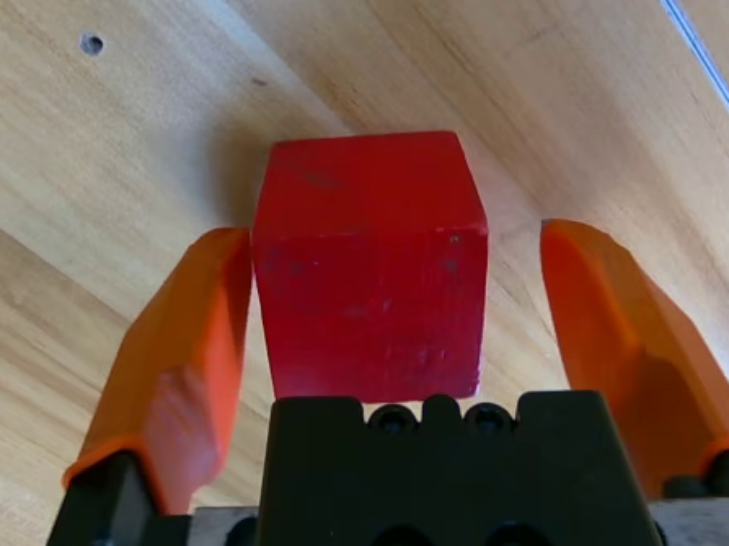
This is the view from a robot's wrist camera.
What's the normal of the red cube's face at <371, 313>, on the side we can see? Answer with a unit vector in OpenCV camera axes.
x=0.04, y=0.54, z=-0.84
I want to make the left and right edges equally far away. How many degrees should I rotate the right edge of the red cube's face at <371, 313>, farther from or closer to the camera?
Turn it 3 degrees closer to the camera.
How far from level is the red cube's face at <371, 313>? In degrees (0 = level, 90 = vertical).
3 degrees.
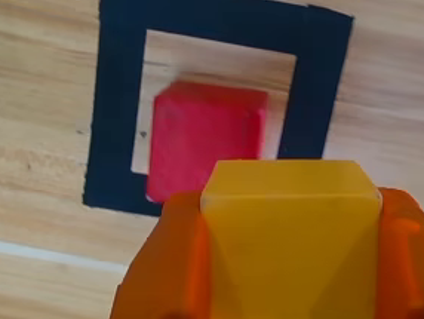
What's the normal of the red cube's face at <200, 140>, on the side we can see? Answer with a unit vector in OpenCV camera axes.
x=-0.16, y=0.25, z=-0.95
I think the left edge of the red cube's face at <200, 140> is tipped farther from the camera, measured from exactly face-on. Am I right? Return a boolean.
True
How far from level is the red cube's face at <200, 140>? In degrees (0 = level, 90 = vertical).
3 degrees.
